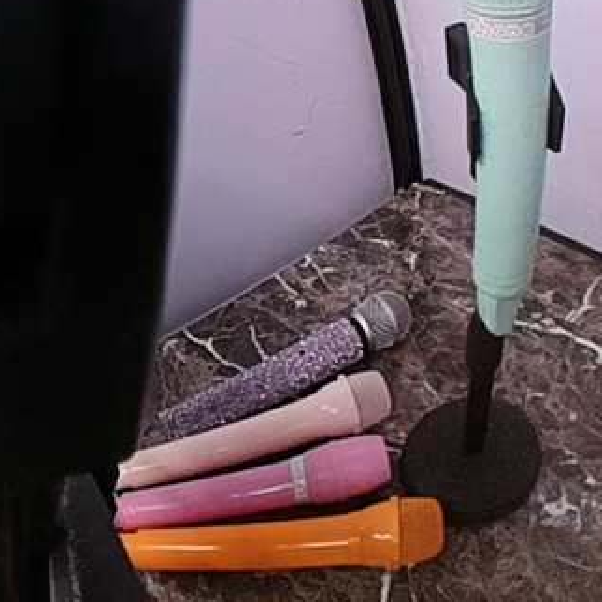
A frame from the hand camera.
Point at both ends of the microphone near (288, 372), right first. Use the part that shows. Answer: (409, 306) and (163, 430)
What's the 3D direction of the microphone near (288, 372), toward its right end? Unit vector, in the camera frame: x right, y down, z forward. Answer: [0.87, -0.42, 0.24]
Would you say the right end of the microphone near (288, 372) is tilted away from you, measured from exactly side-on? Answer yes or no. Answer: Yes
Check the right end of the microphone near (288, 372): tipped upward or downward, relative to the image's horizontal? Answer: Up
